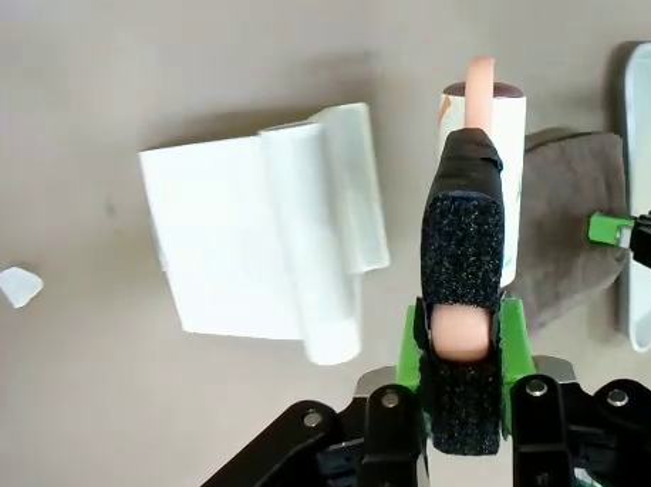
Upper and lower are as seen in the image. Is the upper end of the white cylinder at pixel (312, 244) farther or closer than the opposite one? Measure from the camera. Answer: closer
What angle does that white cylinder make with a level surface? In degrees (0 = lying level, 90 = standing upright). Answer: 0°
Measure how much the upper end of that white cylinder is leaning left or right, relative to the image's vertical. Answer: 13° left
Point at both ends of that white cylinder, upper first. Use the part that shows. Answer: (287, 126) and (343, 362)
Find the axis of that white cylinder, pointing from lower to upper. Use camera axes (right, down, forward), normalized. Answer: (-0.21, -0.92, -0.32)
